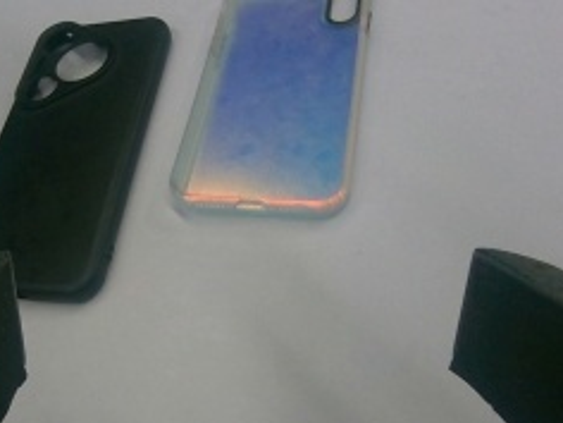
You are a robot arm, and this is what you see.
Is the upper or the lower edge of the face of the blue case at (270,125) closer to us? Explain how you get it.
Normal (right, down, forward): (-0.12, -0.57, -0.81)
Result: The lower edge
